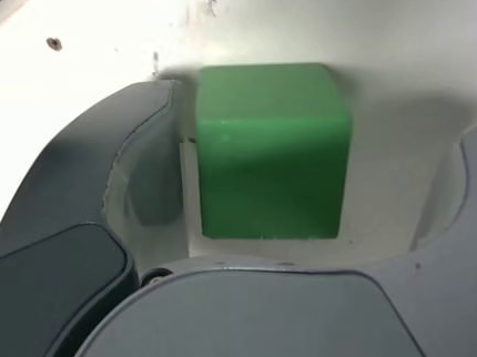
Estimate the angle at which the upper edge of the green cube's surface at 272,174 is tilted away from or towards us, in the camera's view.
31 deg towards.
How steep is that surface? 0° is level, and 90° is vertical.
4 deg.
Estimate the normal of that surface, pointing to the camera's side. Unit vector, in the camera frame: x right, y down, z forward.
(0.00, 0.52, -0.86)
